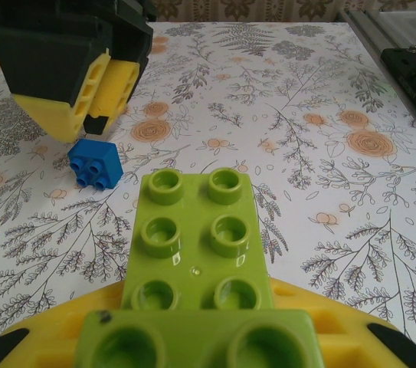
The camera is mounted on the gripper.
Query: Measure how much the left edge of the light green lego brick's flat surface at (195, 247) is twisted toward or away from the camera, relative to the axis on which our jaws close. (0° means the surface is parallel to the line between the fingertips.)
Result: 0 degrees.
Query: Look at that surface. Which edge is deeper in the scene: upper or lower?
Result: Upper.
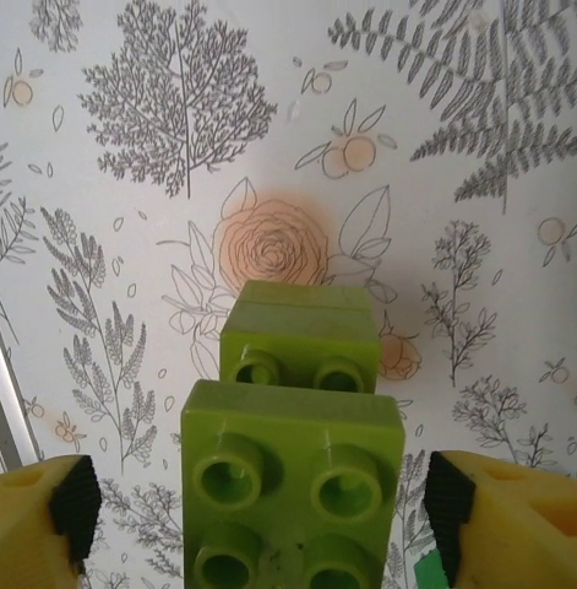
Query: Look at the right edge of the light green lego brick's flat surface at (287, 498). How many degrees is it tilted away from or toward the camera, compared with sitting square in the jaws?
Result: Toward by 6 degrees.
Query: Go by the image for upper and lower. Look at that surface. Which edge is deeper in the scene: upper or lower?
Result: Lower.
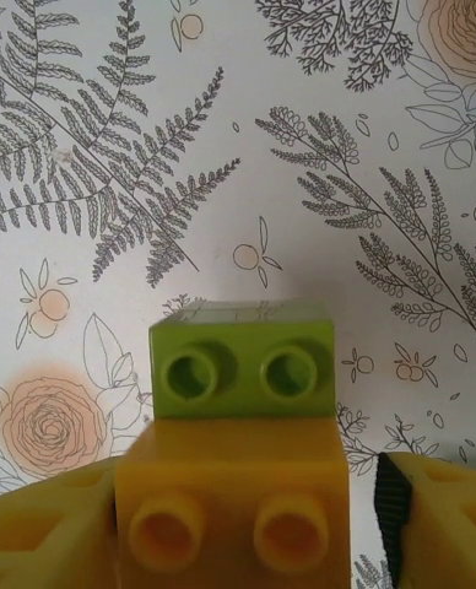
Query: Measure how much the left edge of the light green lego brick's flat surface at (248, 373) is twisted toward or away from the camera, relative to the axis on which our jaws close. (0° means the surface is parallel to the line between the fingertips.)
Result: 0 degrees.
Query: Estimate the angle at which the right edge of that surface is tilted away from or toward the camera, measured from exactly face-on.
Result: Toward by 1 degree.
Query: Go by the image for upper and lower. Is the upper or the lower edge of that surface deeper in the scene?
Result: Lower.
